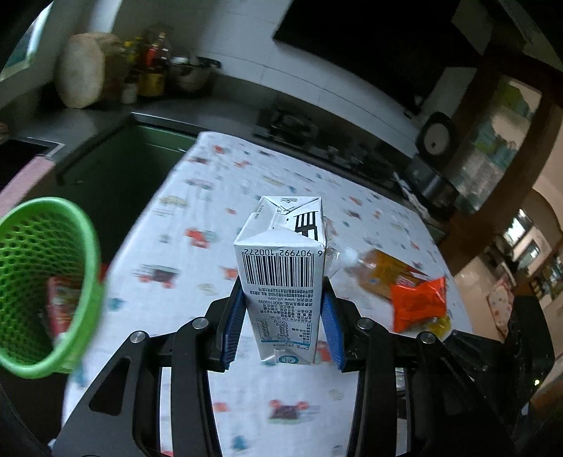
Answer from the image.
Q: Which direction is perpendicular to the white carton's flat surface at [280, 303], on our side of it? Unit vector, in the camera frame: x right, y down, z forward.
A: [-0.14, 0.46, -0.88]
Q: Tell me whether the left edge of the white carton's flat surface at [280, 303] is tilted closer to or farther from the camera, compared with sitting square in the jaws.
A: farther from the camera
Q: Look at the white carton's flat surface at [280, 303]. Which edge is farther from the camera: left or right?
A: the left edge
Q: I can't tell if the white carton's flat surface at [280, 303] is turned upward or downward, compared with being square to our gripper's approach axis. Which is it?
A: downward
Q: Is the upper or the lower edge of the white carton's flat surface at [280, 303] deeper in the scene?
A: the lower edge
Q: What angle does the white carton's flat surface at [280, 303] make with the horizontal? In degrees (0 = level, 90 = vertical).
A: 80°
